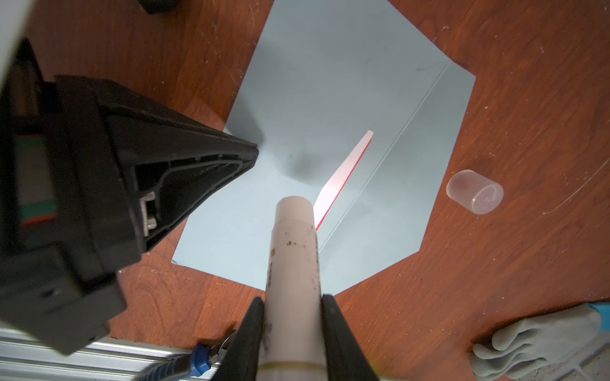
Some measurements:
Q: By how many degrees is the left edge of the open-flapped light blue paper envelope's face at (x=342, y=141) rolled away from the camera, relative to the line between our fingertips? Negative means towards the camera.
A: -6
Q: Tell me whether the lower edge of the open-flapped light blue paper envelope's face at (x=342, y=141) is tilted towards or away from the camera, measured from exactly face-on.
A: Away.
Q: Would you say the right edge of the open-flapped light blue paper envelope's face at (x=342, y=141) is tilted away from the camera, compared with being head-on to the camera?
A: Yep.
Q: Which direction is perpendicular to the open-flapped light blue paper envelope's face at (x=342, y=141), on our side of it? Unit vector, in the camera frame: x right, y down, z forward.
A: (0.16, 0.46, -0.87)
